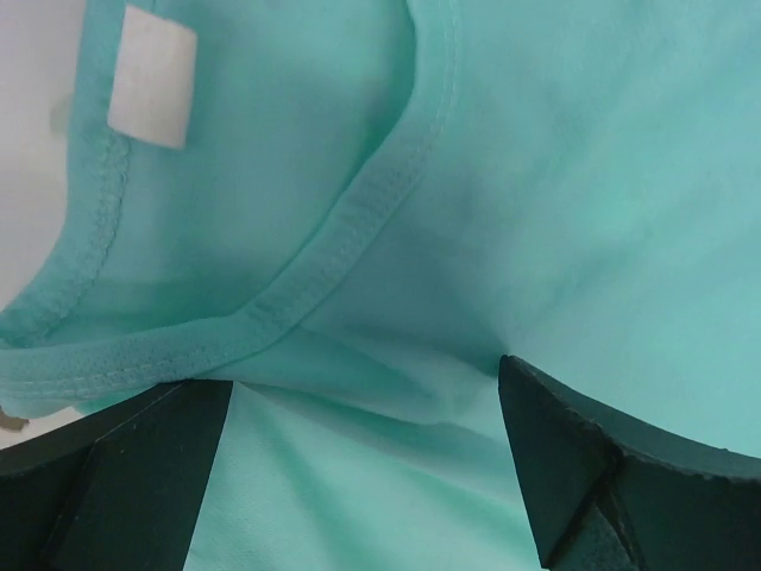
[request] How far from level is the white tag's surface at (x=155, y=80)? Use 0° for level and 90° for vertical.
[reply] 2°
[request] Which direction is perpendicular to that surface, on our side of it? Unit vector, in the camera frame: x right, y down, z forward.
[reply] [0.11, 0.40, -0.91]
